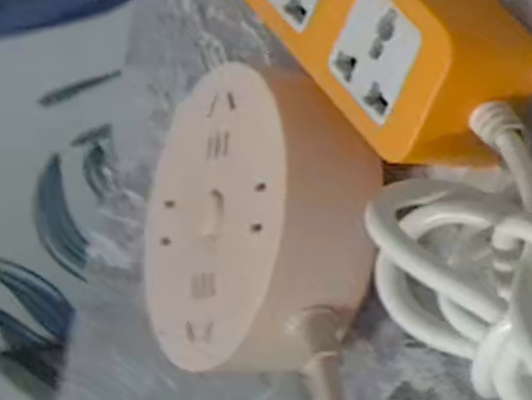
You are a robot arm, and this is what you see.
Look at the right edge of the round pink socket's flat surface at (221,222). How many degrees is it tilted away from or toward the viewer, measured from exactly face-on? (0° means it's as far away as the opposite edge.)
Toward the viewer by 71°

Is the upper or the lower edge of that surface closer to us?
The lower edge

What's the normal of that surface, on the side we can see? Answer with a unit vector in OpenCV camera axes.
(-0.93, -0.10, -0.35)

